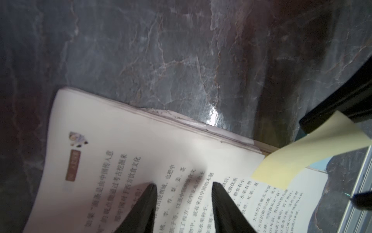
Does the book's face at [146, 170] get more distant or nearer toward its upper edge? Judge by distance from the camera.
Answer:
Nearer
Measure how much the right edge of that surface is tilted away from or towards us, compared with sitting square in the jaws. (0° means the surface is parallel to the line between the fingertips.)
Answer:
15 degrees away from us
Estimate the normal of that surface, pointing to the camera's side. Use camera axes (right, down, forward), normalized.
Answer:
[0.26, 0.15, -0.95]
